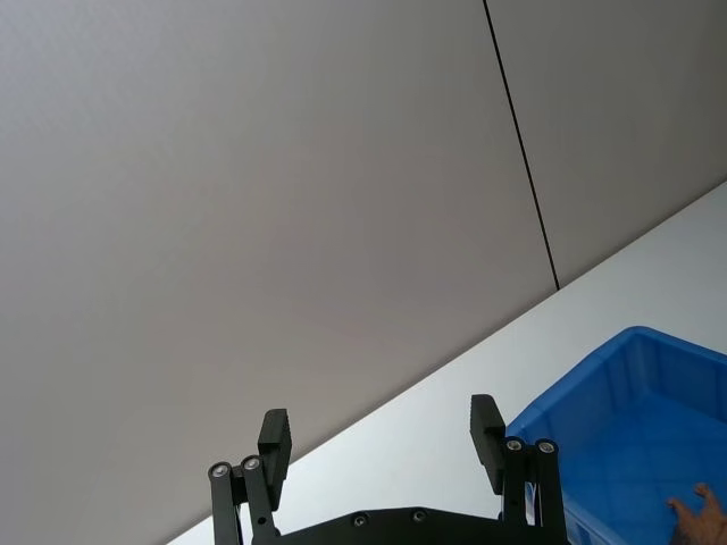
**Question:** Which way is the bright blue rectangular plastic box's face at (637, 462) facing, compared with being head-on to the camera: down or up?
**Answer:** up

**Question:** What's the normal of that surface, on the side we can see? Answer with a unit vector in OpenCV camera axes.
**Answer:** (-0.33, -0.84, -0.43)

